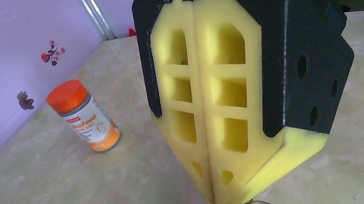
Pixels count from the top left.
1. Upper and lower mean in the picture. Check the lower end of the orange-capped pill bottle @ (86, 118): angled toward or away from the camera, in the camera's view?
Away
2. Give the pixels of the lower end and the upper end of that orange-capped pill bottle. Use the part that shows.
(111, 148) and (58, 85)
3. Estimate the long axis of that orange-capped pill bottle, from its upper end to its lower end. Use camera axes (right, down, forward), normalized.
(0.38, 0.76, 0.52)
